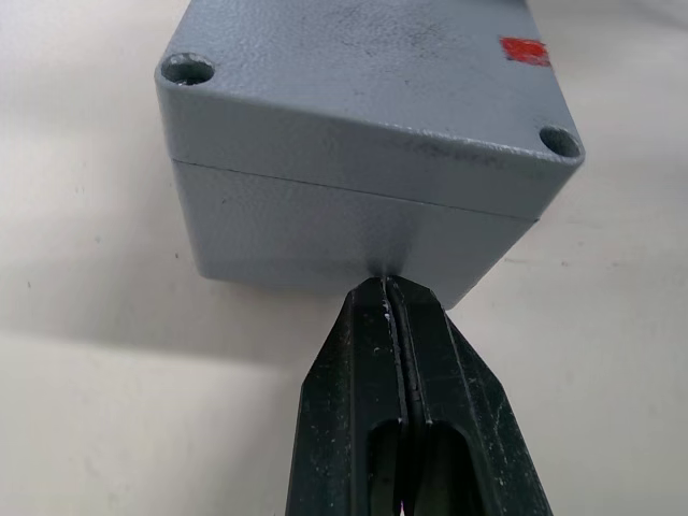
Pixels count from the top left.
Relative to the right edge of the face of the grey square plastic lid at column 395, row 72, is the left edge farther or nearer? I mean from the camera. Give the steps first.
Normal (right, down, forward): (0.19, -0.57, -0.80)
Result: nearer

